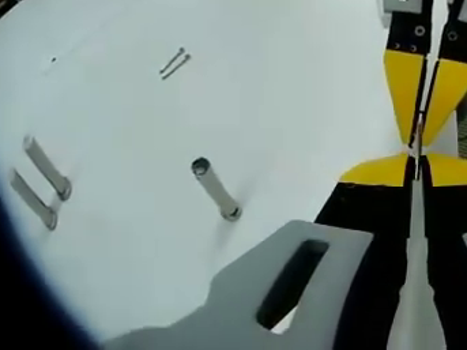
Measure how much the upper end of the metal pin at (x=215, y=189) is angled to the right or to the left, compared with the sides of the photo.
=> To the left by 35 deg
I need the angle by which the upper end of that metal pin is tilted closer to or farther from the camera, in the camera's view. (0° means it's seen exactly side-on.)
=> Closer to the camera by 56 deg
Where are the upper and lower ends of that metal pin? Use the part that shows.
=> (x=195, y=159) and (x=237, y=218)
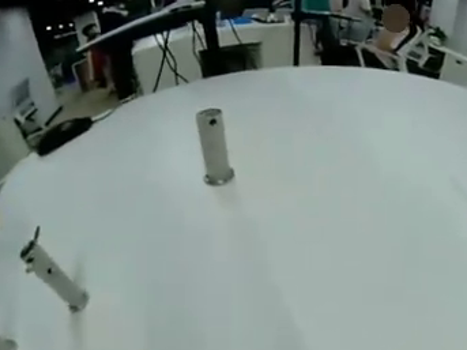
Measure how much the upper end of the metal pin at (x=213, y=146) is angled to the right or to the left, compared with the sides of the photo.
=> To the left by 10 deg
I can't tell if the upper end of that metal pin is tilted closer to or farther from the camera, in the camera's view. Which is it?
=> Closer to the camera
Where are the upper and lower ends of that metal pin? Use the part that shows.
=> (x=207, y=109) and (x=220, y=184)
